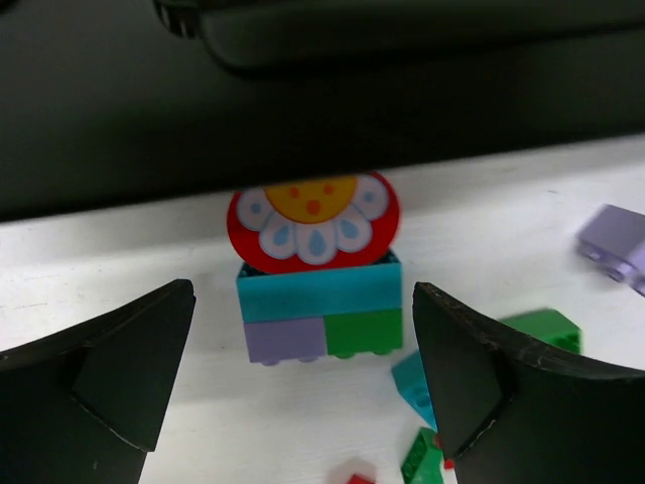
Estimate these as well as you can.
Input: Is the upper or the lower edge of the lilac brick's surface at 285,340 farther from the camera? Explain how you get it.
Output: Normal (right, down, forward): [0.05, 0.31, -0.95]
Result: Lower
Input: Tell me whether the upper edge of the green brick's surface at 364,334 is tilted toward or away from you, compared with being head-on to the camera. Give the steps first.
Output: Normal (right, down, forward): [0.05, 0.32, -0.95]
Result: Toward
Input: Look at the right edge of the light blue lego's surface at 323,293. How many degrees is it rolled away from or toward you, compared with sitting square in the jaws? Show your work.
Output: Normal (right, down, forward): [0.04, 0.31, -0.95]
Line between the fingertips: [1.00, 0.00, 0.01]
Result: 2° away
